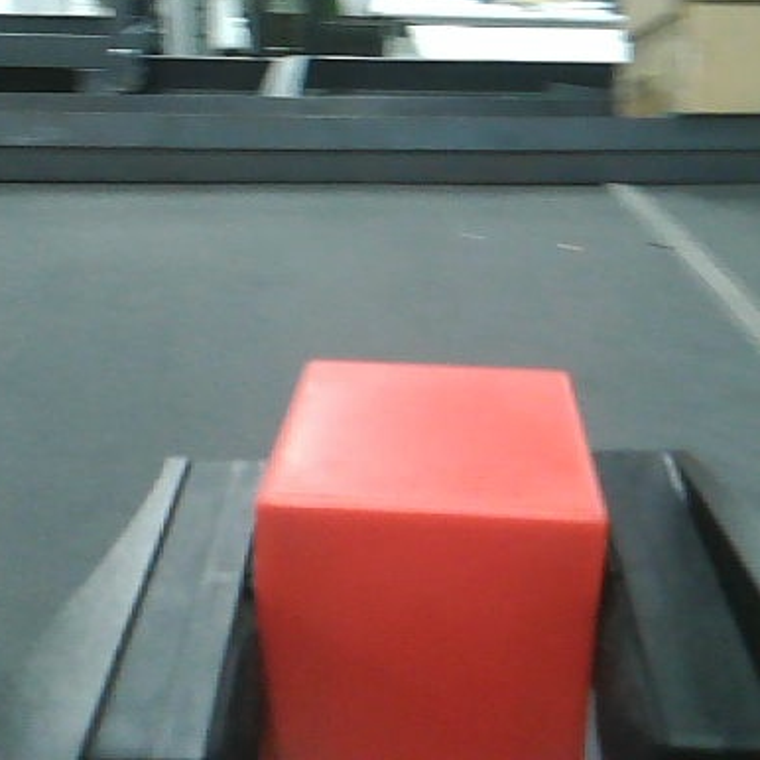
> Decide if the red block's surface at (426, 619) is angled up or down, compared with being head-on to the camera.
down
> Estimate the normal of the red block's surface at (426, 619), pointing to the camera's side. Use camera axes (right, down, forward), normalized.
x=-0.03, y=0.47, z=-0.88
